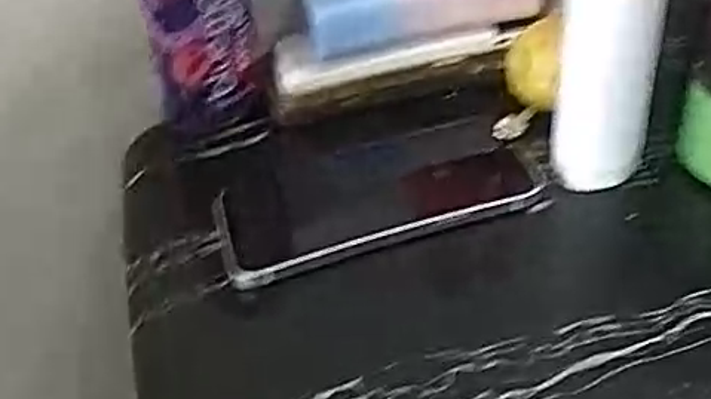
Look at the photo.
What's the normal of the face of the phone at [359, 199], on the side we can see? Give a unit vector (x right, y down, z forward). (-0.14, -0.79, -0.60)
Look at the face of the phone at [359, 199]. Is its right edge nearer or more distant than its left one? Nearer
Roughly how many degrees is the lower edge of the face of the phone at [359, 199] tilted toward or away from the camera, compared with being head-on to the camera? Toward by 53°
